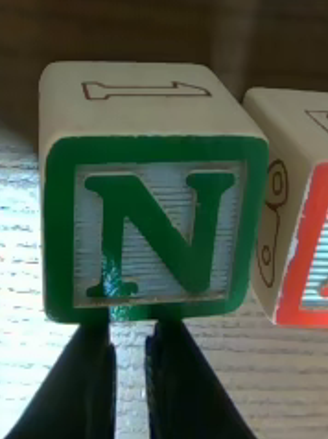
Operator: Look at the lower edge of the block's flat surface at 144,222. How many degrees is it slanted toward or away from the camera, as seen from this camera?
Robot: away from the camera by 29 degrees
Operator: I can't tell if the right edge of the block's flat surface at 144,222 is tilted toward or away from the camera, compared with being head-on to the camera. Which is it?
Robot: away from the camera
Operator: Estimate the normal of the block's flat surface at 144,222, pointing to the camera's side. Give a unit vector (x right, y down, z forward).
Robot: x=0.20, y=0.47, z=-0.86
